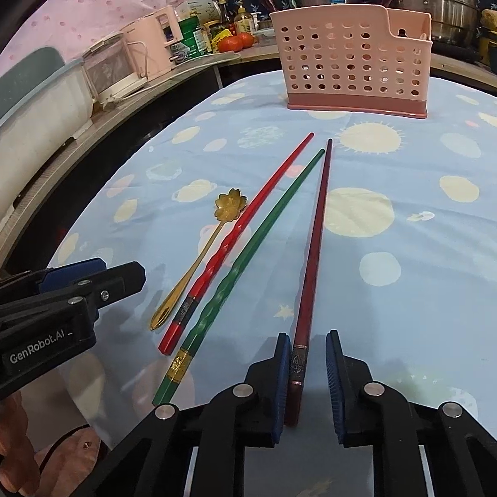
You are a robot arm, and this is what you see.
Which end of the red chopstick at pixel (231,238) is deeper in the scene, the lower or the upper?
Upper.
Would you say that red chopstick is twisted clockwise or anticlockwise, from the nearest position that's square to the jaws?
Clockwise.
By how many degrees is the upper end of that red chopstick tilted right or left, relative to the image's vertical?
34° right.
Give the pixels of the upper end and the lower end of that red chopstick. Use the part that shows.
(313,133) and (162,353)
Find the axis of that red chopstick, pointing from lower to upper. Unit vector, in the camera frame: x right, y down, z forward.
(0.48, -0.76, 0.45)
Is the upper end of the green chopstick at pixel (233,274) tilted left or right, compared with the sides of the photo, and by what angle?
33° right.
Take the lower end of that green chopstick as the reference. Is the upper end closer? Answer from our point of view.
No.
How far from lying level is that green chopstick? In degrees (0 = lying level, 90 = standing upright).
1°.
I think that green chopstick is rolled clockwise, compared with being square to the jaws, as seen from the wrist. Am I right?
Yes.
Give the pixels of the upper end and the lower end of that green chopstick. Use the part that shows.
(324,149) and (157,407)
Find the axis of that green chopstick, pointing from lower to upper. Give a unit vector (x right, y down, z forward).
(0.51, -0.75, 0.43)
